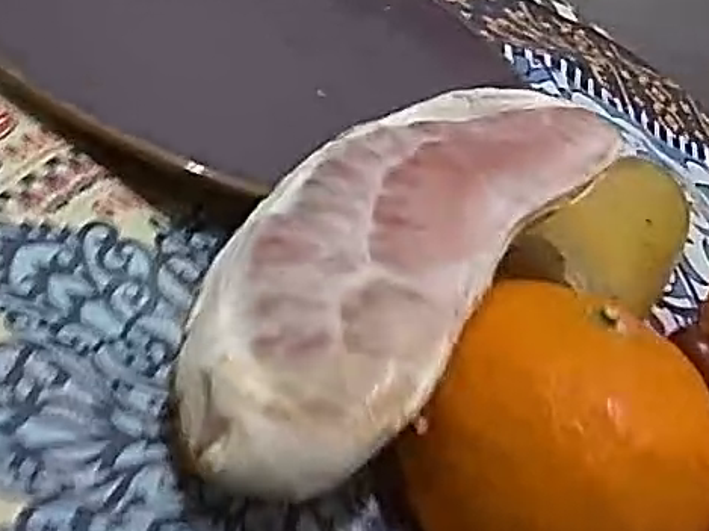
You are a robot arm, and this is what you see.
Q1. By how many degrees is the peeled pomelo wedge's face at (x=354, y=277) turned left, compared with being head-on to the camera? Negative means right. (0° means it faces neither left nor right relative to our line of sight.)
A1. 2

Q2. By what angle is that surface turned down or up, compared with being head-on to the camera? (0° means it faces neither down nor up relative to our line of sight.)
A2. up by 45 degrees

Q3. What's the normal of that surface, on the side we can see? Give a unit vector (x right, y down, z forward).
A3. (-0.03, -0.72, -0.70)

